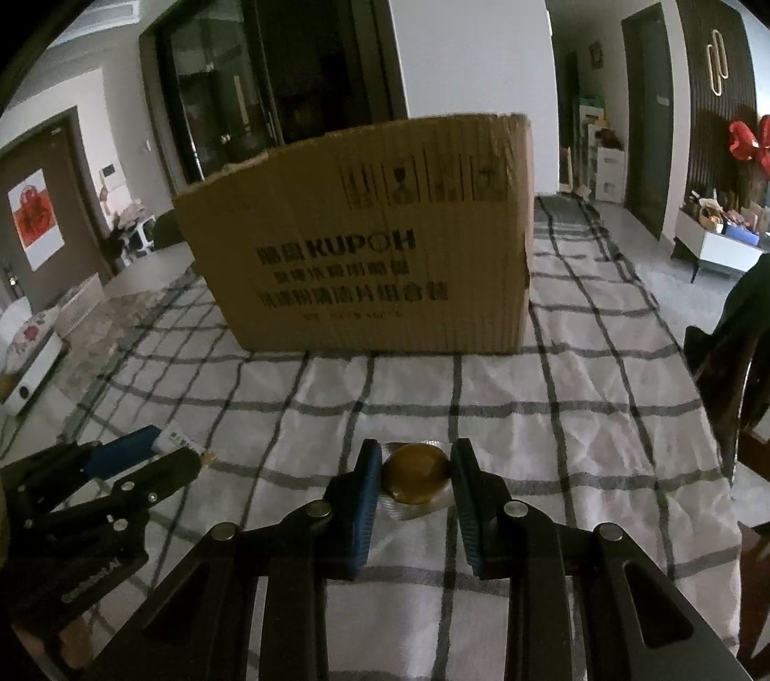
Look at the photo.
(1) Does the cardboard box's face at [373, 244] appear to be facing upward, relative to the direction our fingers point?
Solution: No
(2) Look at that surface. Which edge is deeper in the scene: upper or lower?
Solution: The lower edge
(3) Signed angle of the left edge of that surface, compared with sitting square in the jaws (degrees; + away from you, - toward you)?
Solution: 9
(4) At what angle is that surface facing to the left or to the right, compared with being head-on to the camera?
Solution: 17 degrees to the left
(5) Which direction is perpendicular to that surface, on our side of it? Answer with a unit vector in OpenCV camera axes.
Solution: x=-0.22, y=0.67, z=-0.70
